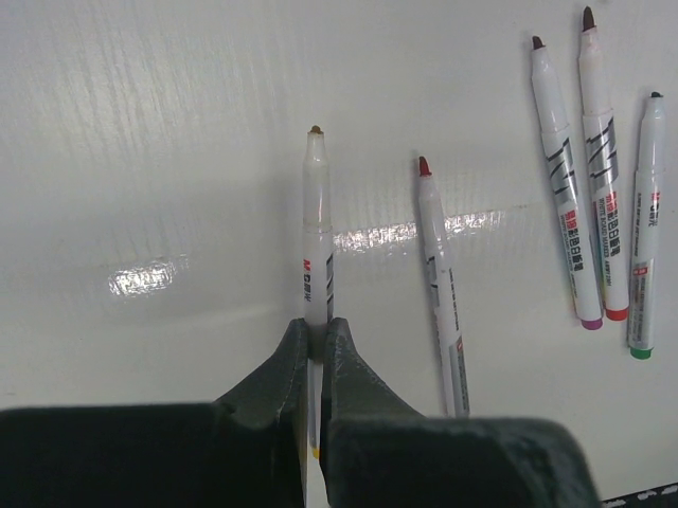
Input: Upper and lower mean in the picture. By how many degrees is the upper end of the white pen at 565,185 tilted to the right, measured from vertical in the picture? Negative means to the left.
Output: -11
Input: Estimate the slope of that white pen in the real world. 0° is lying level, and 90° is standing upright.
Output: 2°
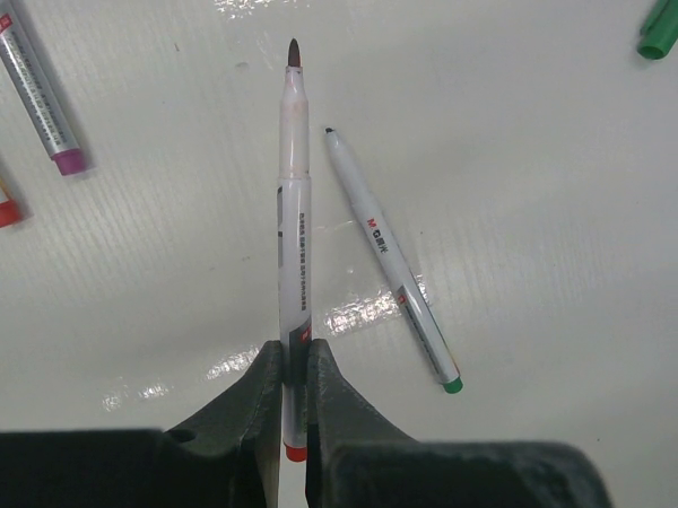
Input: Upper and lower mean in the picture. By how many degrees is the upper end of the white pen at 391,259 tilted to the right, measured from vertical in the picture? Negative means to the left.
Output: -26
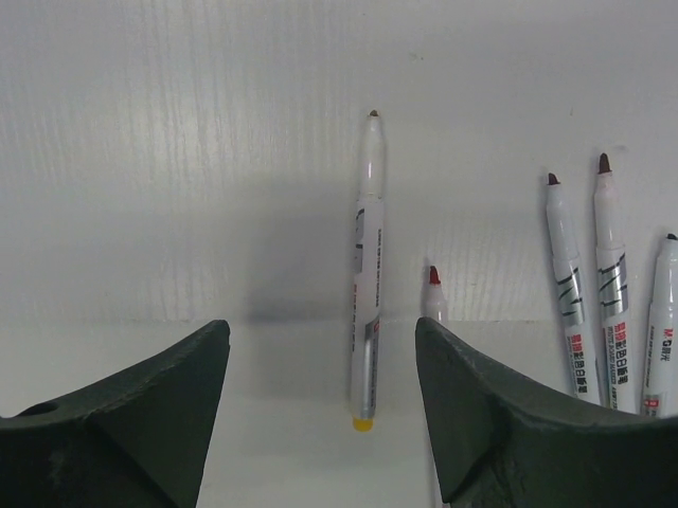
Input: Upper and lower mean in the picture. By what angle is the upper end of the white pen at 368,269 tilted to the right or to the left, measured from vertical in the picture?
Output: to the right by 2°
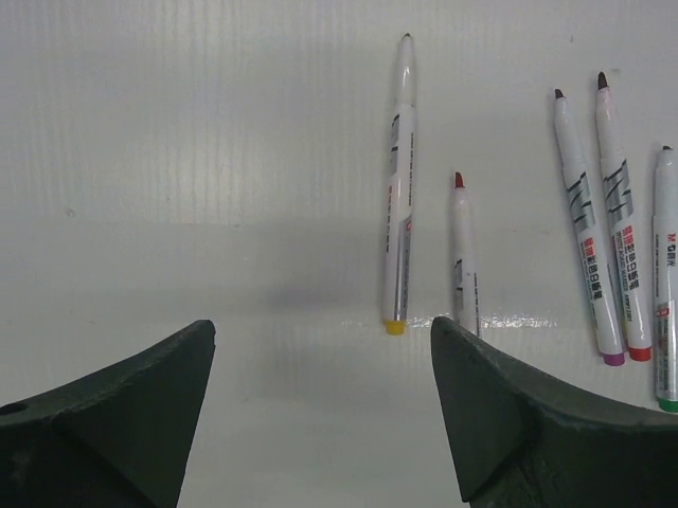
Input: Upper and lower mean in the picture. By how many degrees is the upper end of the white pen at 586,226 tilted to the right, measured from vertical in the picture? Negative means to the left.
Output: -12
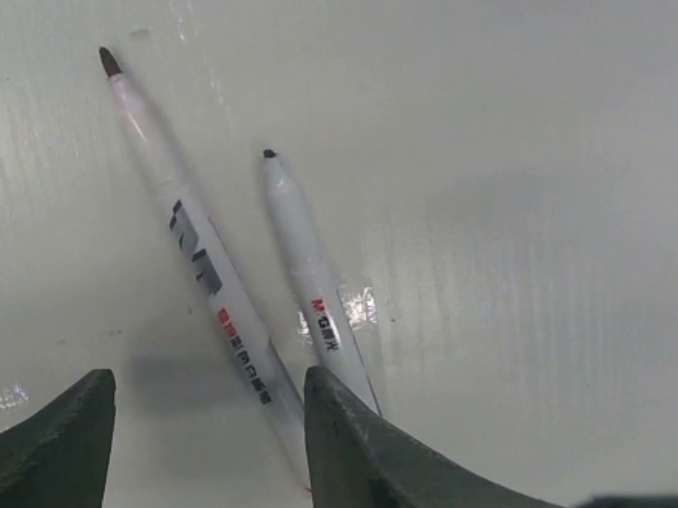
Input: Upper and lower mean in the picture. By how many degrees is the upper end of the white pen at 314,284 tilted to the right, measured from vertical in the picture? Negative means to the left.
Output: -21
